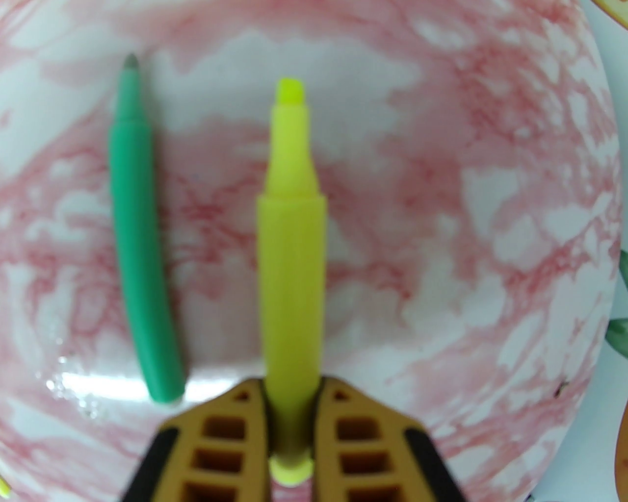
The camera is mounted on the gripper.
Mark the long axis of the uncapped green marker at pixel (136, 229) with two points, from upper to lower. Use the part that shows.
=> (134, 54) and (173, 402)
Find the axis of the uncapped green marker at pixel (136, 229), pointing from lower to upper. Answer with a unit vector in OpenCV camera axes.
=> [-0.08, -0.98, -0.16]
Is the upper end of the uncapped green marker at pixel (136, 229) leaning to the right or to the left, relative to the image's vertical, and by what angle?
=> 6° left
